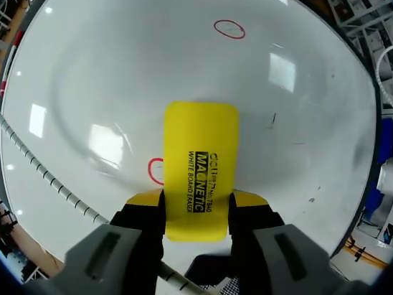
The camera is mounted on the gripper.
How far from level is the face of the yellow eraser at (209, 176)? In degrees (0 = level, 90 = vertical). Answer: 1°.
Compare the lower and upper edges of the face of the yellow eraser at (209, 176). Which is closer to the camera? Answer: Upper.
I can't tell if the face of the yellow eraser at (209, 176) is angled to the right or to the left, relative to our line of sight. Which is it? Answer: Right.
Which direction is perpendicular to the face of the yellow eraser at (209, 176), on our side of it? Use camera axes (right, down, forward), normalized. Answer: [0.10, 0.12, -0.99]
